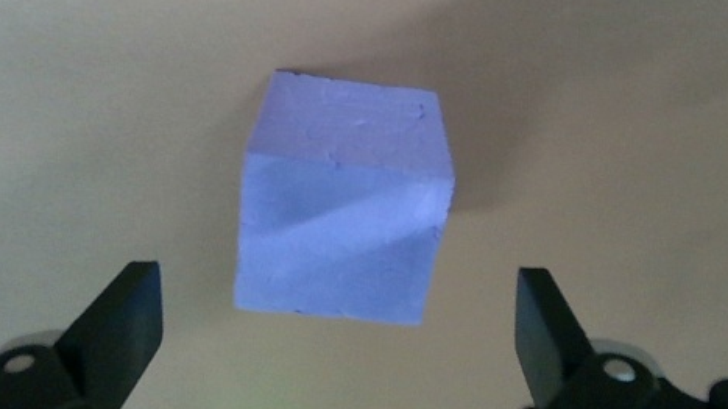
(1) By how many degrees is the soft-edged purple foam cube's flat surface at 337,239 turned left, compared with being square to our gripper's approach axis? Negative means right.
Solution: -1
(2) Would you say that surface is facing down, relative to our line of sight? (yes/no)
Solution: yes
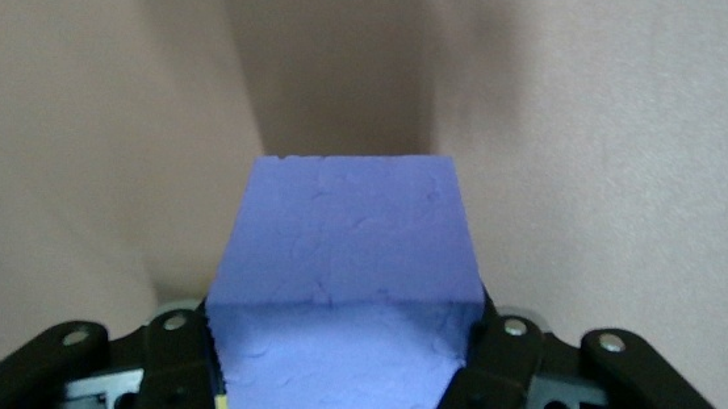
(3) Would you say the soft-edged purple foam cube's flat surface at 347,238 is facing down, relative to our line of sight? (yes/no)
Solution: no
